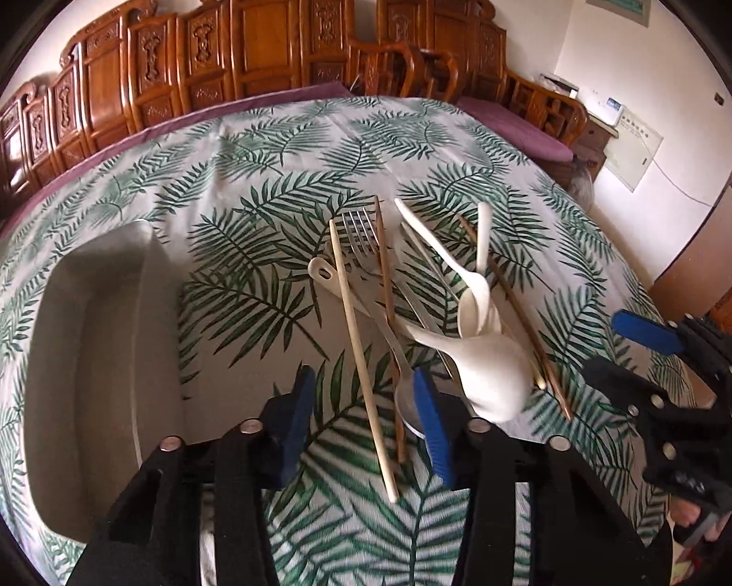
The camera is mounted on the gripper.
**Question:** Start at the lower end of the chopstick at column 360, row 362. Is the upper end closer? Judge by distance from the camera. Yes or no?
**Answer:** No

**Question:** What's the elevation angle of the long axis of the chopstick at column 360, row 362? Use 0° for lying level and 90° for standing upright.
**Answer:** 4°

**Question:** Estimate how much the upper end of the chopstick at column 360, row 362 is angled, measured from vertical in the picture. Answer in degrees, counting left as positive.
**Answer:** 13

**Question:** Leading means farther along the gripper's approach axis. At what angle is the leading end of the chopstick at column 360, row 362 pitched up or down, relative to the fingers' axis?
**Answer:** 46° up

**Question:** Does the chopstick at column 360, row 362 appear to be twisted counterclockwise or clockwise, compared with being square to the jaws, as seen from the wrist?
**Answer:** Counterclockwise

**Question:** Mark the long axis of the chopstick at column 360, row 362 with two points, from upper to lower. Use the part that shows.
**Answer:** column 330, row 219 and column 394, row 503

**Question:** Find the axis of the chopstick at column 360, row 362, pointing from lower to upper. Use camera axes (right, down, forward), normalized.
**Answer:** x=-0.21, y=-0.84, z=0.50

